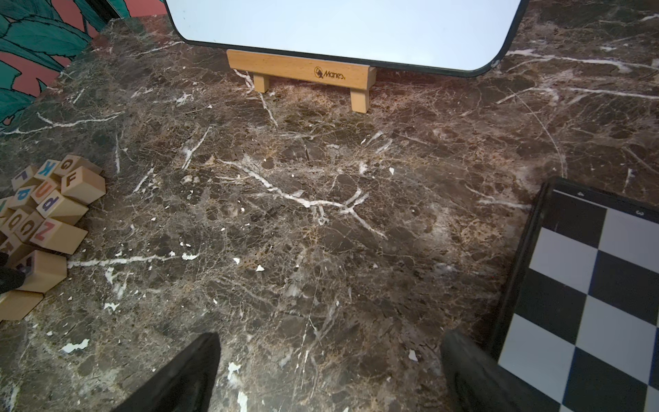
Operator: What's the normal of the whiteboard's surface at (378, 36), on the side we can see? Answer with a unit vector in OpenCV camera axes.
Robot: [-0.46, 0.58, -0.67]
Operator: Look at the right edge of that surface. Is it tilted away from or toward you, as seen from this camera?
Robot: toward me
